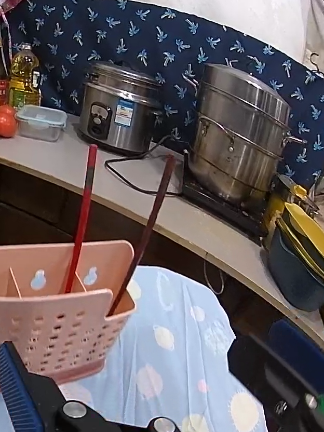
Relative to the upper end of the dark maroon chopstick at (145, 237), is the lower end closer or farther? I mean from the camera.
farther
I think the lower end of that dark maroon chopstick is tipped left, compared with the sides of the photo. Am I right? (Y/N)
Y
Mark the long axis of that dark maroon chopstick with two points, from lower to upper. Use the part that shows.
(108, 316) and (172, 155)
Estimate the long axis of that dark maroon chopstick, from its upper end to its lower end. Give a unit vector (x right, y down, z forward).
x=-0.39, y=0.91, z=0.12
